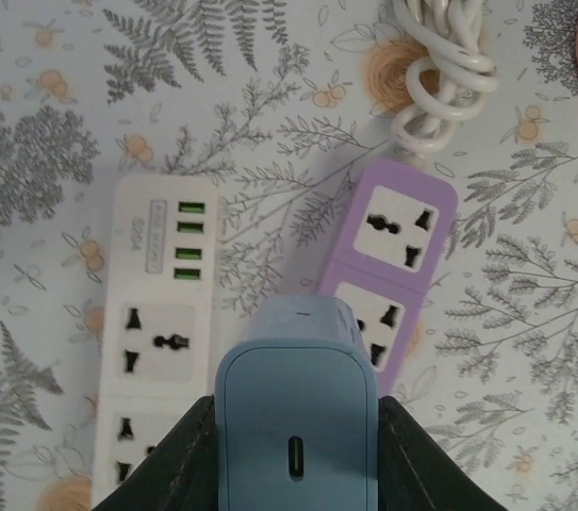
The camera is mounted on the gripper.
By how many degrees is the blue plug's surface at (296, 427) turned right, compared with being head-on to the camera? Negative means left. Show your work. Normal (right, down, forward): [-0.02, 0.07, -1.00]
Result: -1
